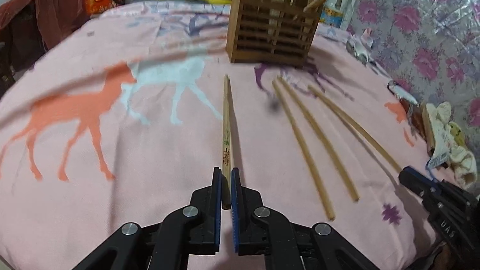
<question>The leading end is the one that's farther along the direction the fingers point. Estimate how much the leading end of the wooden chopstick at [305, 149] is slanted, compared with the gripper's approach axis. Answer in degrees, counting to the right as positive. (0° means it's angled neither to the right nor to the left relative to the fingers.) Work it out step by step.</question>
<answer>Ends: upper [272, 81]; lower [331, 220]
Axis, lower to upper (right, down, forward): (-0.15, -0.74, 0.65)
Fingers: (-0.08, -0.32, 0.95)
Result: -7</answer>
